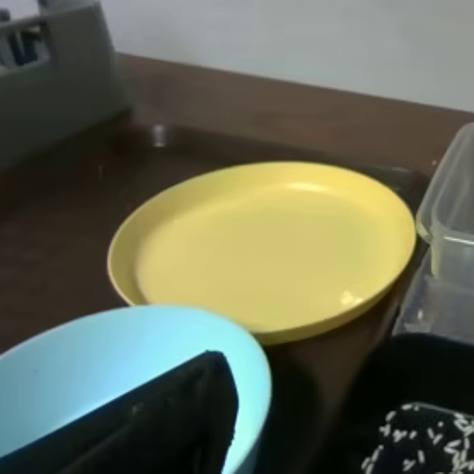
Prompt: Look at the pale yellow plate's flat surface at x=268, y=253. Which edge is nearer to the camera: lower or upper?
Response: Lower.

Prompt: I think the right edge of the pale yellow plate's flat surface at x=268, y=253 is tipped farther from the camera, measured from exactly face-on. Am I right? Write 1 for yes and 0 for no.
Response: 0

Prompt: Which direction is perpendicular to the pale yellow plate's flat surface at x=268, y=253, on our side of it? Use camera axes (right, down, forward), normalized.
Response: x=-0.14, y=-0.80, z=-0.58

